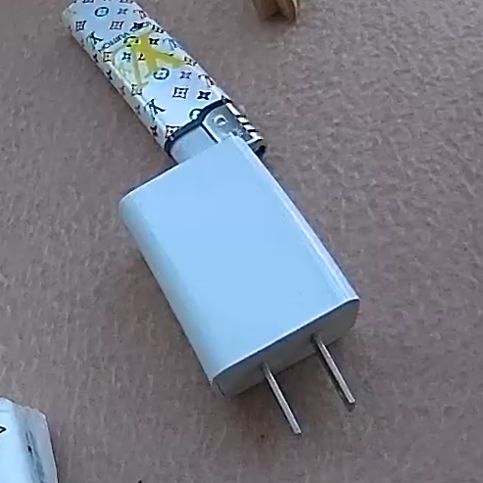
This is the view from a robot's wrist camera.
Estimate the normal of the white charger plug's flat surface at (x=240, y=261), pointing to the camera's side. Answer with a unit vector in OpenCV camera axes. (-0.10, -0.45, -0.89)
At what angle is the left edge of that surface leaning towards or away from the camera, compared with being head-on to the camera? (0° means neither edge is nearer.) 6° away.
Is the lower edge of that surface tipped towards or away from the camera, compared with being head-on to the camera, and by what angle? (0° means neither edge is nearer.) 25° towards.
